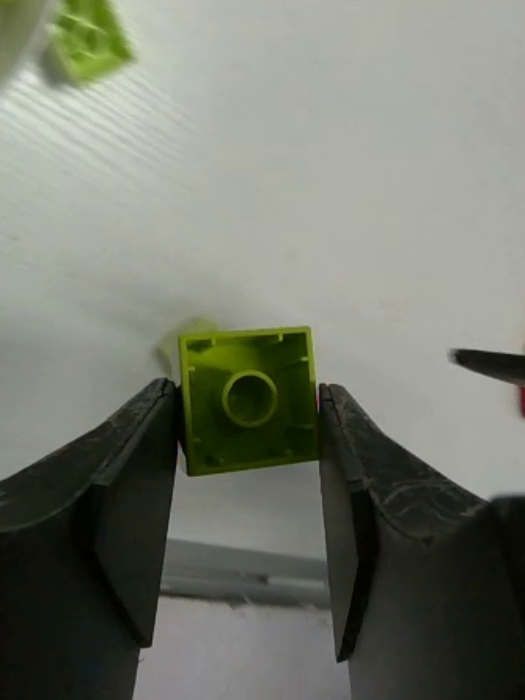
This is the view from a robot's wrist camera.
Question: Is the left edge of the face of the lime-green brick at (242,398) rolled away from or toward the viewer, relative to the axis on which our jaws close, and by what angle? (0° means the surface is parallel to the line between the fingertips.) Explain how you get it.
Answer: Normal (right, down, forward): (0.12, -0.14, -0.98)
Line between the fingertips: (1.00, 0.00, -0.02)
Result: toward by 8°

